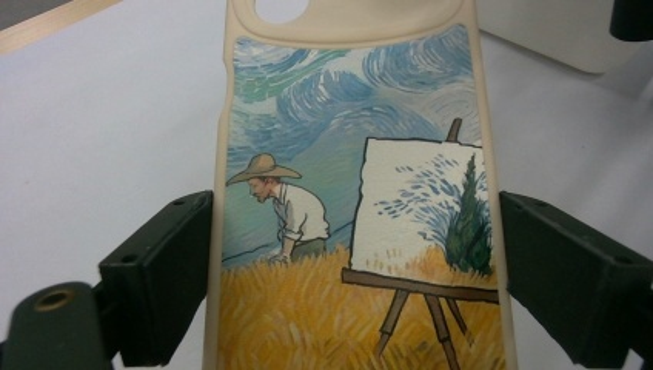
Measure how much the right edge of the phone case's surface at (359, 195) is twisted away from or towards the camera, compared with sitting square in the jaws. 1 degree towards
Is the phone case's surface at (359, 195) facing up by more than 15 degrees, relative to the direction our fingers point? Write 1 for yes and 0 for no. 1
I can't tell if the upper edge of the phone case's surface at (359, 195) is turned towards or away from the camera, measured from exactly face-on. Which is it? away
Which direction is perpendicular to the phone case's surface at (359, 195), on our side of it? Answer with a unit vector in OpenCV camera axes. x=-0.02, y=-0.22, z=-0.97
